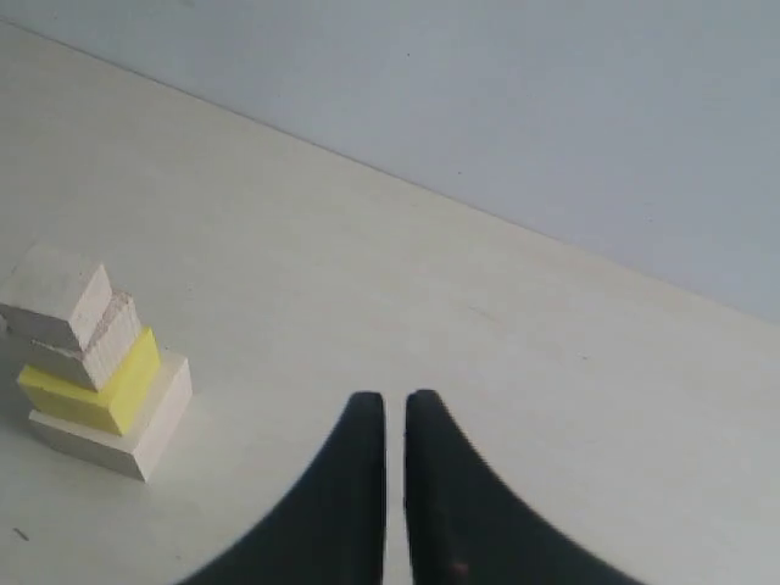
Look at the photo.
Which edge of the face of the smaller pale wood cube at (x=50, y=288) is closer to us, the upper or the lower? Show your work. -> Normal (right, down, forward): (0.19, -0.52, -0.83)
Result: the lower edge
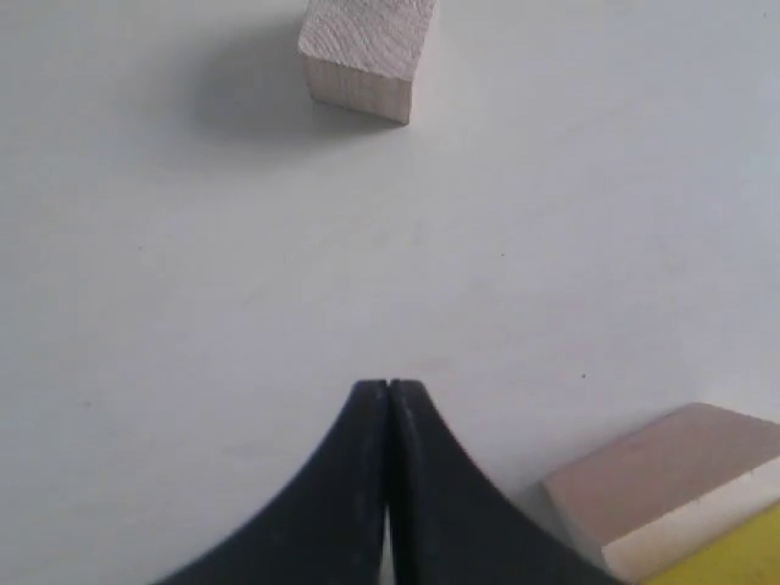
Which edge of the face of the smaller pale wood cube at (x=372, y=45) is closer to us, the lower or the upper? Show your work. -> Normal (right, down, forward): (0.00, -0.07, -1.00)
Result: the lower edge
